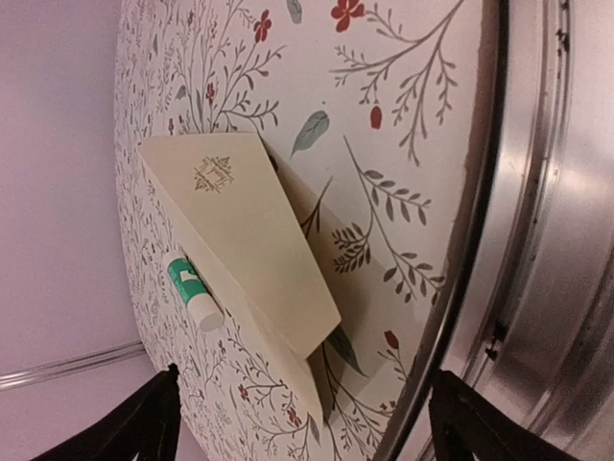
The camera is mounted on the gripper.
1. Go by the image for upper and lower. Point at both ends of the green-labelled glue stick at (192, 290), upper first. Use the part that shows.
(170, 251) and (215, 329)
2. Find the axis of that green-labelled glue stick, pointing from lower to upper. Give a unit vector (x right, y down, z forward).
x=-0.60, y=-0.55, z=0.57
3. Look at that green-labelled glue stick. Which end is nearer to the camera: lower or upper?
The lower end.
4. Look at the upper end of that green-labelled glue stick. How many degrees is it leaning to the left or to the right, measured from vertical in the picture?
30 degrees to the left.
